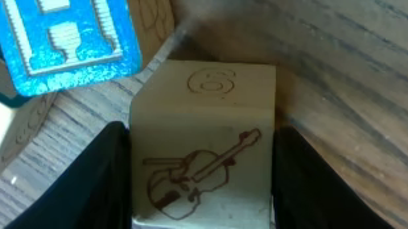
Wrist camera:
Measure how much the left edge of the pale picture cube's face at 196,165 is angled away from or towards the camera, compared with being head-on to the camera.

away from the camera by 6°

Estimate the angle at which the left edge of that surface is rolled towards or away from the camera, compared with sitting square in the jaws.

away from the camera by 3°

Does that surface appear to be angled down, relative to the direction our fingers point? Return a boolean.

false

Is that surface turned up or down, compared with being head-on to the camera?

down

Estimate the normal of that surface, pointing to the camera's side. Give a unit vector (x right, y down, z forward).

x=-0.07, y=0.38, z=-0.92

